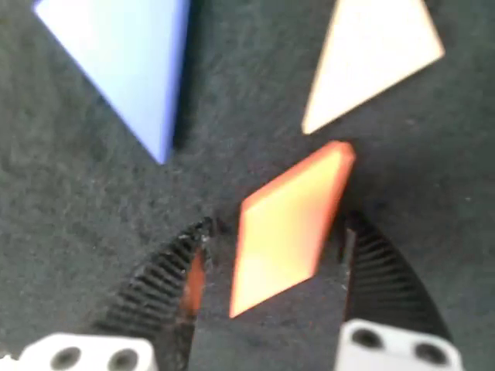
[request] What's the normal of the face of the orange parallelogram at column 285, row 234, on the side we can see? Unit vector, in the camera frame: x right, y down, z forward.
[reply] [-0.10, 0.53, -0.84]
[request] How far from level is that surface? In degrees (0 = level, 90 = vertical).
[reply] 1°
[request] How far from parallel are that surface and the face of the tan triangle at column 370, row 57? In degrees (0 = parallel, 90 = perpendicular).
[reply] 2°
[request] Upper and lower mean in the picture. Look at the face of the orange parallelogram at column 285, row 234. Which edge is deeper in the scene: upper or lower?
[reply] lower
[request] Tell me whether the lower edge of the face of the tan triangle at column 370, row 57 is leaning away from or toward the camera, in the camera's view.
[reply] away
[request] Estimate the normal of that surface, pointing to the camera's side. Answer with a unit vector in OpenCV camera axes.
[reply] [-0.11, 0.56, -0.82]
